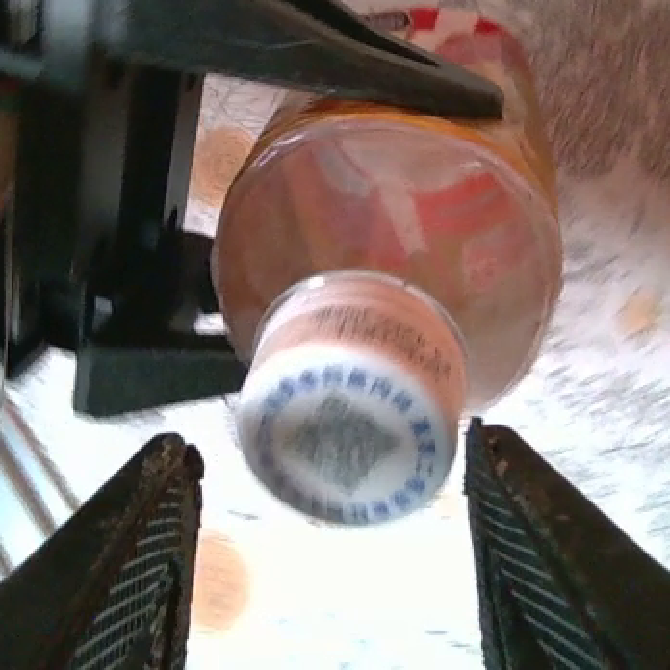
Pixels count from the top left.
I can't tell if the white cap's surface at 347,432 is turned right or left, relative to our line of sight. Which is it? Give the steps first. Normal (right, down, forward): (-0.16, 0.46, -0.87)
Result: Left.
